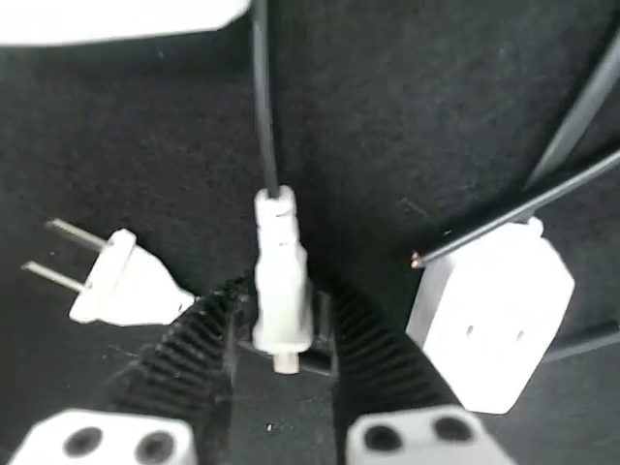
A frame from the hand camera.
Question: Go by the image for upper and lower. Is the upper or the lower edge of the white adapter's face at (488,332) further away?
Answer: lower

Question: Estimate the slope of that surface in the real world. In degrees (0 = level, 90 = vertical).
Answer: 4 degrees

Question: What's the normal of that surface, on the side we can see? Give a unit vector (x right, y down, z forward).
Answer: (-0.07, 0.53, -0.85)

